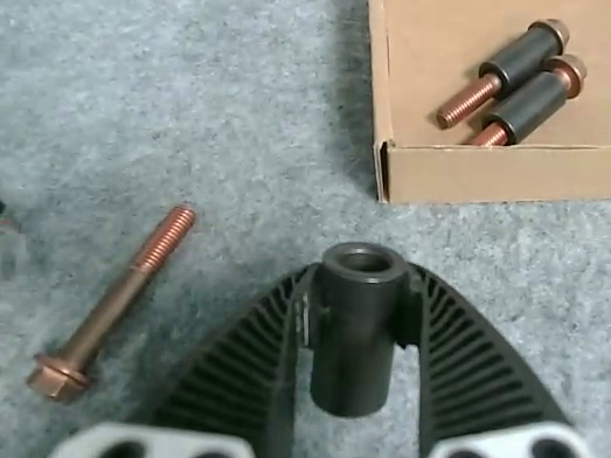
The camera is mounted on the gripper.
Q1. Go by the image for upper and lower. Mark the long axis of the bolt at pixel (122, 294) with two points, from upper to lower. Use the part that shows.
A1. (188, 206) and (46, 397)

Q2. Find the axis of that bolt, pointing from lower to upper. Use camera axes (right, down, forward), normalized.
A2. [0.43, -0.78, 0.45]

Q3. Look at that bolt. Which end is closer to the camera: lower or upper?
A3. lower

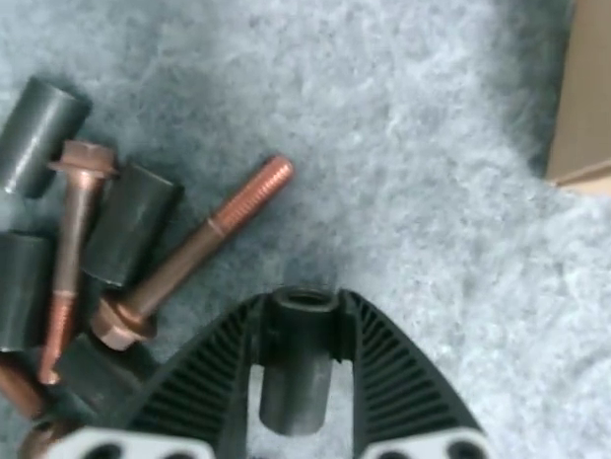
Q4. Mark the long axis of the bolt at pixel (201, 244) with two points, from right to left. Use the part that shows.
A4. (287, 159) and (102, 341)

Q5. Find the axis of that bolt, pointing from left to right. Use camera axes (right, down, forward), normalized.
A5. [0.71, -0.71, 0.01]

